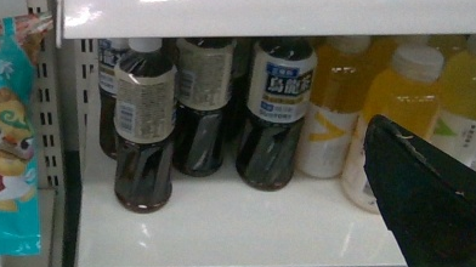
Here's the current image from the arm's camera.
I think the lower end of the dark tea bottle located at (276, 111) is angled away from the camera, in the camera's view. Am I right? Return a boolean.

True

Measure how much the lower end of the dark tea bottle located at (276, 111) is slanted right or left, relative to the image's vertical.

11° left

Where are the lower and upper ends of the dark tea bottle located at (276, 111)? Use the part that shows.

(261, 189) and (290, 36)

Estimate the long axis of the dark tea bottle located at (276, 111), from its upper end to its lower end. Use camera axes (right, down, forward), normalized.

x=-0.13, y=0.77, z=0.63

